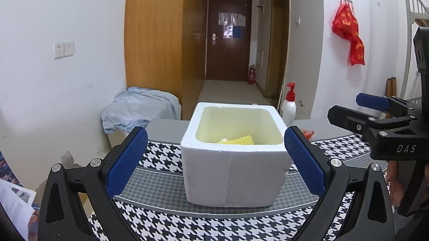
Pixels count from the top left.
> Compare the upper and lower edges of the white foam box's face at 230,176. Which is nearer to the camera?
The upper edge
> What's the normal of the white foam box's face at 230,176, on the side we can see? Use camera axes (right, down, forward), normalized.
(-0.06, 0.48, -0.88)
